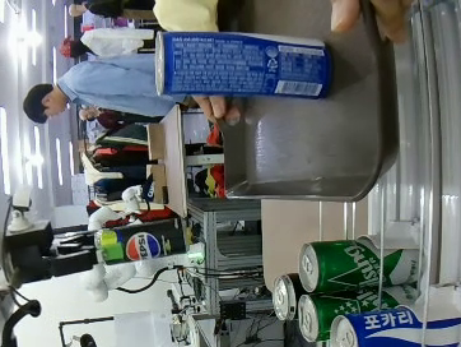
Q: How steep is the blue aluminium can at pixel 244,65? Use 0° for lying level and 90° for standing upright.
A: 84°
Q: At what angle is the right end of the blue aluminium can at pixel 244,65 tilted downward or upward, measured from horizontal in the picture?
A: down by 1°
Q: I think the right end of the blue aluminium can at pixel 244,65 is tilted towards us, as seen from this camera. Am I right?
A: no
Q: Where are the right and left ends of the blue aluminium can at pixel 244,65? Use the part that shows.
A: 332,70 and 156,66
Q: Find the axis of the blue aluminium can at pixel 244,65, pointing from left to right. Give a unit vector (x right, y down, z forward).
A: [0.98, -0.03, 0.19]
